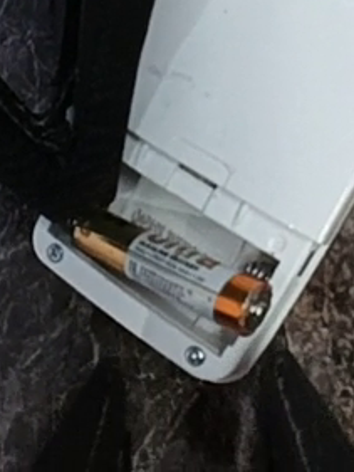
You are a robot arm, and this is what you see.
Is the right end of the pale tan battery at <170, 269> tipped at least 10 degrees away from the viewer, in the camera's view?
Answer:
Nope
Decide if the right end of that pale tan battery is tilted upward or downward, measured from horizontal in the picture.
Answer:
Downward
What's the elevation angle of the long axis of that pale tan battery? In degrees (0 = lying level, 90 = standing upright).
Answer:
8 degrees
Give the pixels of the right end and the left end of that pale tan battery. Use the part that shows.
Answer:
<267, 313> and <76, 221>
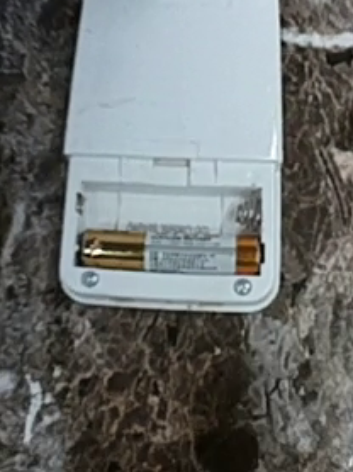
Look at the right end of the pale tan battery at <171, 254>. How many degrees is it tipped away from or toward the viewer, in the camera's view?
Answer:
6 degrees toward the viewer
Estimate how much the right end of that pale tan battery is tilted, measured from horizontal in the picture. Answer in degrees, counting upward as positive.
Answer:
-3
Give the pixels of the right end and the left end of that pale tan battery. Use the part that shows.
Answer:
<263, 258> and <79, 248>
